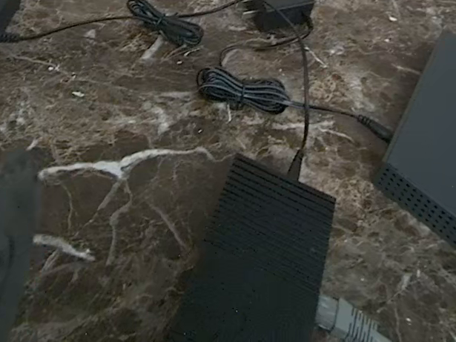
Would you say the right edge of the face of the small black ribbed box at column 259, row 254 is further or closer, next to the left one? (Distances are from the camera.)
further

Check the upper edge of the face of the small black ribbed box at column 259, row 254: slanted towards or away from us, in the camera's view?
away

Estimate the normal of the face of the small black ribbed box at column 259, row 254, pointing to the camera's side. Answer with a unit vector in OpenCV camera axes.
(0.19, -0.47, -0.86)

